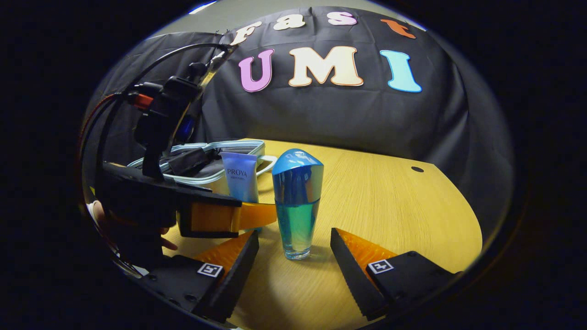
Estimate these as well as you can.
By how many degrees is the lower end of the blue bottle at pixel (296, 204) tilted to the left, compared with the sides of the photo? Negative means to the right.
-2
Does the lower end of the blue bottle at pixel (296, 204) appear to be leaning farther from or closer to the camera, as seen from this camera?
Farther.
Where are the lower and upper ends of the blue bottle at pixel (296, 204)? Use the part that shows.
(298, 260) and (294, 148)
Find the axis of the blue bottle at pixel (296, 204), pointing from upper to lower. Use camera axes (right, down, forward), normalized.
[0.03, 0.94, 0.33]
